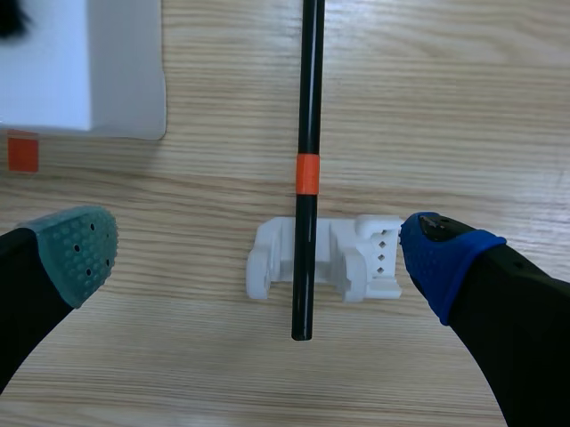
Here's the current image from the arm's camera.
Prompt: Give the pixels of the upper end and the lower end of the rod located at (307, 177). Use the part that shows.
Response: (313, 0) and (301, 340)

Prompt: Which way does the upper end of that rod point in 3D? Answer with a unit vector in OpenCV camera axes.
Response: (0.03, -1.00, -0.09)

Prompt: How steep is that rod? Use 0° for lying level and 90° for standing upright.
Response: 5 deg

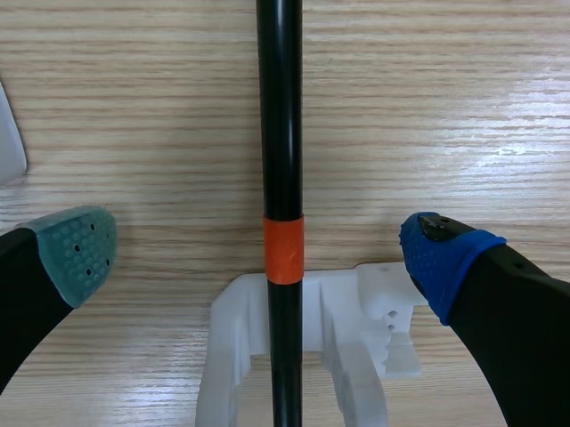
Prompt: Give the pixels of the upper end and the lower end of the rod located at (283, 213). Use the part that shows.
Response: (278, 0) and (287, 426)

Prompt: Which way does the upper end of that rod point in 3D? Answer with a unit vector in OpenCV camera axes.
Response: (-0.02, -0.93, -0.36)

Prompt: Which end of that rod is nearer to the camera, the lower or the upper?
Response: the upper end

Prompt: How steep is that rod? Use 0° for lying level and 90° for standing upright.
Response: 6 deg

